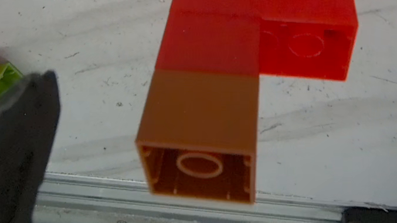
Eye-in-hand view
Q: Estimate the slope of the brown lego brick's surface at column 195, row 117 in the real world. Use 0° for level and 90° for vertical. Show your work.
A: Normal (right, down, forward): x=-0.06, y=-0.42, z=-0.91
Up: x=-0.15, y=0.88, z=-0.45
Result: 87 degrees
